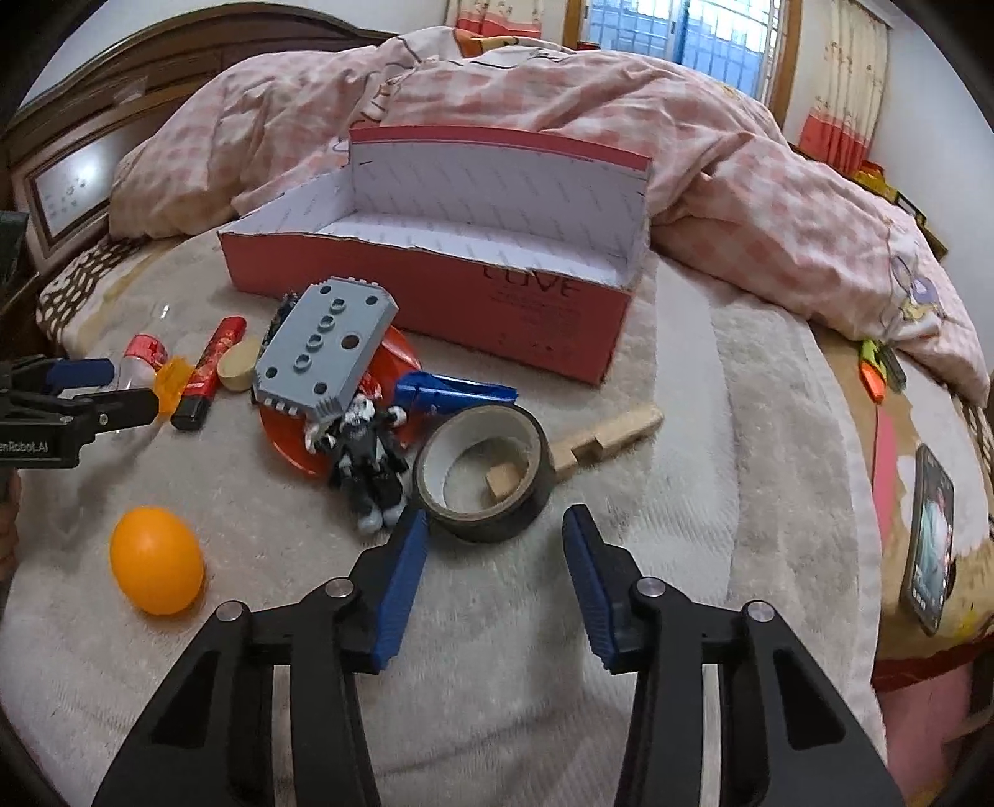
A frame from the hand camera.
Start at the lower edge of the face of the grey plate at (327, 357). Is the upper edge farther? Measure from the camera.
Yes.
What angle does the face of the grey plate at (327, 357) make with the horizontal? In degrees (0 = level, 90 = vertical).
14 degrees.
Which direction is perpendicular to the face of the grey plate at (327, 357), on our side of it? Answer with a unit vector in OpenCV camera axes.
[0.15, -0.47, -0.87]
